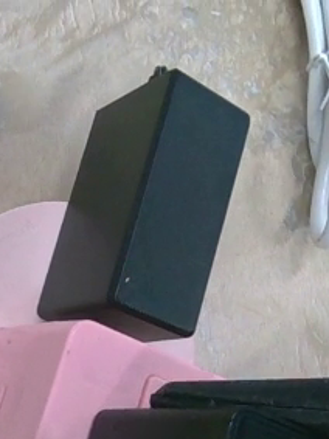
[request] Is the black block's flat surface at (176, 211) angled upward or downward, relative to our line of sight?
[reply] Up.
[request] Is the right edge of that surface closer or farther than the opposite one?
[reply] Farther.
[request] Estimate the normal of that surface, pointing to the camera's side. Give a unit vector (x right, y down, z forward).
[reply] [0.53, -0.20, -0.82]
